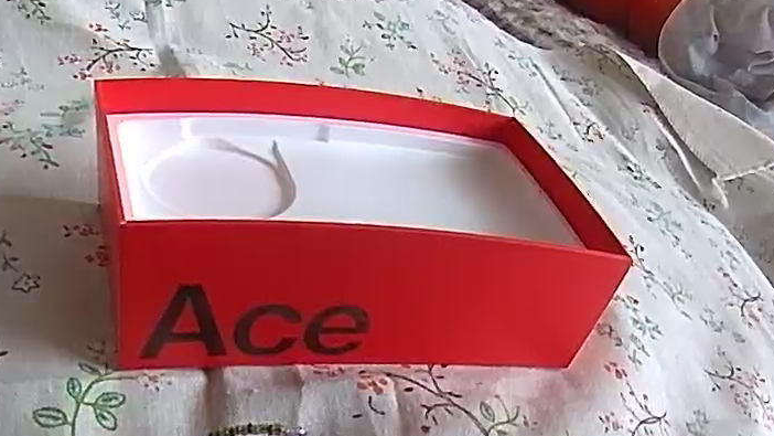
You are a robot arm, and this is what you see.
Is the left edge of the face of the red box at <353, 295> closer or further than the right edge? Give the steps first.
Normal (right, down, forward): x=0.34, y=0.60, z=-0.73
Result: Closer.

